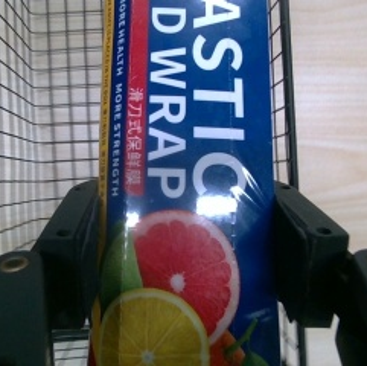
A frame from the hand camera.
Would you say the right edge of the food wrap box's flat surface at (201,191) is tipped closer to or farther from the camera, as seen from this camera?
Farther from the camera
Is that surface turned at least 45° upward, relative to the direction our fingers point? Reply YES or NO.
NO
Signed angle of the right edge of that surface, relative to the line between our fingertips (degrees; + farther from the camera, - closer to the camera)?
2
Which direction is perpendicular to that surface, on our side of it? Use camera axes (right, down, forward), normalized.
x=0.15, y=-0.14, z=-0.98
